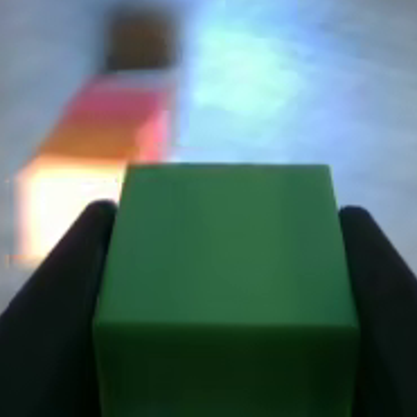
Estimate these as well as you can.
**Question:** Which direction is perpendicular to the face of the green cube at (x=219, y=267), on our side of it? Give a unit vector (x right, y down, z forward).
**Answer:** x=-0.02, y=-0.75, z=-0.66

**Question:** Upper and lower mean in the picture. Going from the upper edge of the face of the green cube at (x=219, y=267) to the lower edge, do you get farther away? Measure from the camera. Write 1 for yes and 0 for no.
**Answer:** 0

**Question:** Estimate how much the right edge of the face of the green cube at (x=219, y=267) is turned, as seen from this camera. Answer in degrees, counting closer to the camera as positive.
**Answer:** 1

